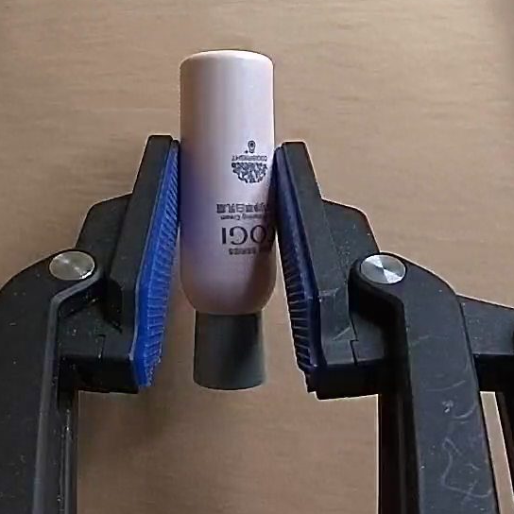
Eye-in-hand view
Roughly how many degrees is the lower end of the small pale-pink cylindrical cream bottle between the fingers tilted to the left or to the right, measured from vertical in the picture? 2 degrees right
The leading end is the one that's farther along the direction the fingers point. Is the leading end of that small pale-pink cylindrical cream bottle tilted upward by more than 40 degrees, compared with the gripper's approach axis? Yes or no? yes
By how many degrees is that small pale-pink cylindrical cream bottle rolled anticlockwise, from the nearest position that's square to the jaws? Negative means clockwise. 3
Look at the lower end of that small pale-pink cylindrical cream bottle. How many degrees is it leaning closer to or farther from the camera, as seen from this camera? 3 degrees farther
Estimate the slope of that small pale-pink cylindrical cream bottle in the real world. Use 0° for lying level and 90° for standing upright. 5 degrees
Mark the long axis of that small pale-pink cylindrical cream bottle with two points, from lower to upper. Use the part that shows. x=232, y=389 and x=218, y=51
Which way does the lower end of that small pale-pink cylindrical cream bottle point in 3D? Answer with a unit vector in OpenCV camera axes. x=0.04, y=0.99, z=0.12
